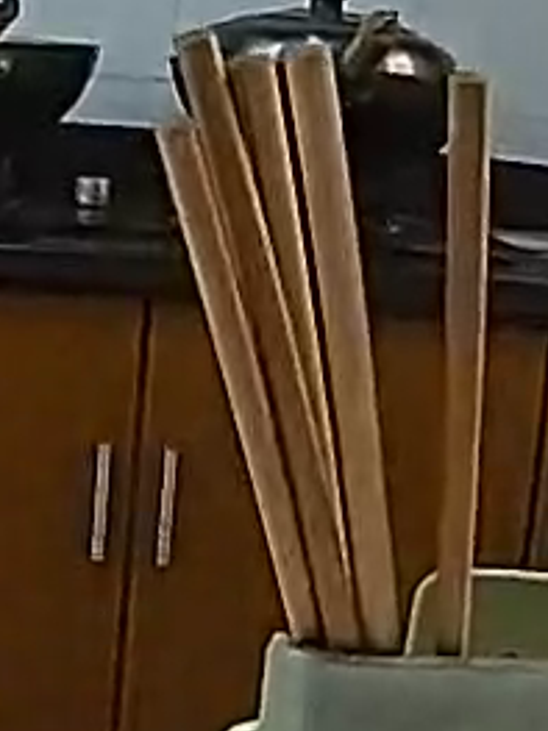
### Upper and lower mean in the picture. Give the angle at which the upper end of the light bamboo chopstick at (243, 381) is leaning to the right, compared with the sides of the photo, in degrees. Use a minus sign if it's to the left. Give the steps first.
Ends: upper (174, 121); lower (307, 643)
Result: -14

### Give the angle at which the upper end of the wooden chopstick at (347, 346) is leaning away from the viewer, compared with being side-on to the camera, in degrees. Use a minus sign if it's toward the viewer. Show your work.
Ends: upper (304, 43); lower (382, 652)
Axis, lower to upper (right, down, forward): x=-0.13, y=-0.85, z=-0.51
Result: -32

